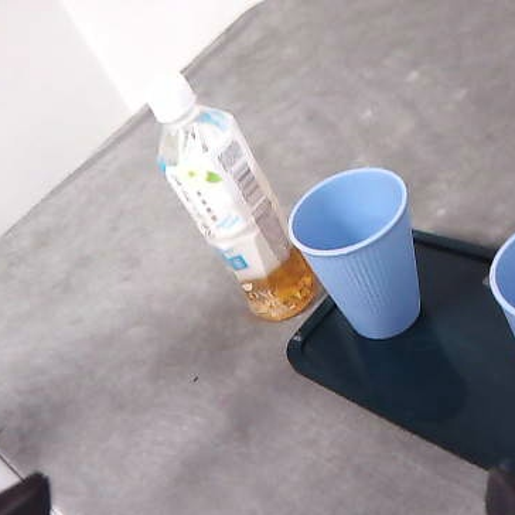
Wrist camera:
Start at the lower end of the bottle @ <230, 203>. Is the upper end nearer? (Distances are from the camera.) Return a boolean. True
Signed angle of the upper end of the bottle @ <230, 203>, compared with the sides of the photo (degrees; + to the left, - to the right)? 29
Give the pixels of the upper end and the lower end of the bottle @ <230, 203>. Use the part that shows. <162, 79> and <291, 316>
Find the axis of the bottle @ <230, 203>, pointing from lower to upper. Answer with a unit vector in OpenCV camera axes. [-0.43, -0.77, -0.47]
